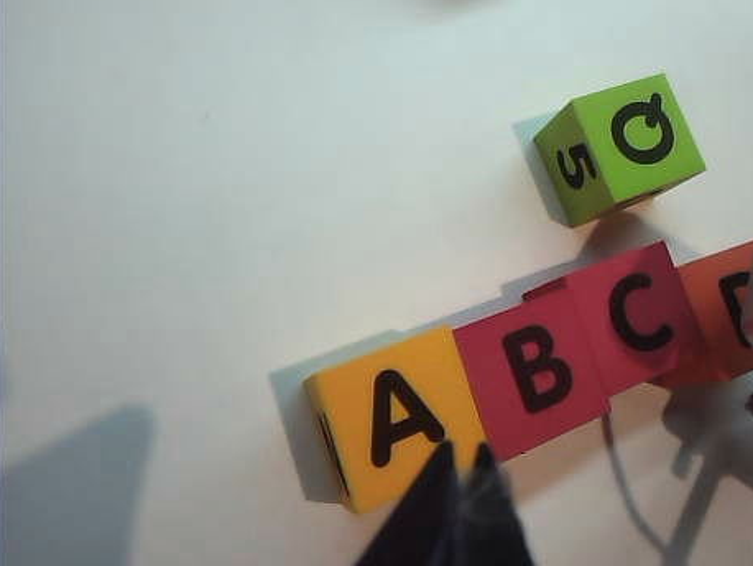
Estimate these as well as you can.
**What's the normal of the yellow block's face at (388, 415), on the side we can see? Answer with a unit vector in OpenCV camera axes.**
[0.15, -0.15, -0.98]

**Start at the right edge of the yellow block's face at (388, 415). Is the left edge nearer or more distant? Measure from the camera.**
nearer

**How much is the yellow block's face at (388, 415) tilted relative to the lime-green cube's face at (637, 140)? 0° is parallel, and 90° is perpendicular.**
0°

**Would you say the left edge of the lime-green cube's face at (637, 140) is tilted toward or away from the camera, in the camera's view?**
toward the camera

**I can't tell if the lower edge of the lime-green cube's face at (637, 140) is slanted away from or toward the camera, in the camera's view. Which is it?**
toward the camera

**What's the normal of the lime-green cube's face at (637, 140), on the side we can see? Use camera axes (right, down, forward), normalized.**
[0.15, -0.15, -0.98]

